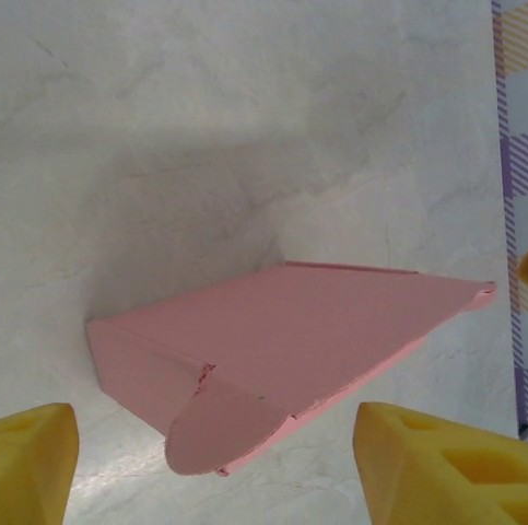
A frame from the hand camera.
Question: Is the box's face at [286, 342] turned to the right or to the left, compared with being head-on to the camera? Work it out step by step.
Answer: Normal (right, down, forward): x=-0.10, y=-0.97, z=-0.21
Result: Left.

